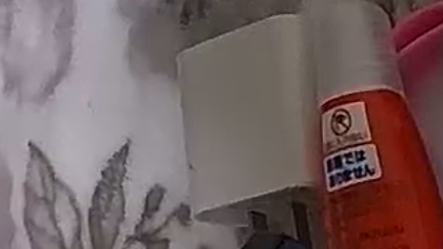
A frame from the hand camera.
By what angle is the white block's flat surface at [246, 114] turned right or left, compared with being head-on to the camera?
40° left.
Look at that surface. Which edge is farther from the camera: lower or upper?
The upper edge.
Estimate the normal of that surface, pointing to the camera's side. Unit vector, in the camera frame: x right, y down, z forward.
(-0.65, -0.19, -0.74)
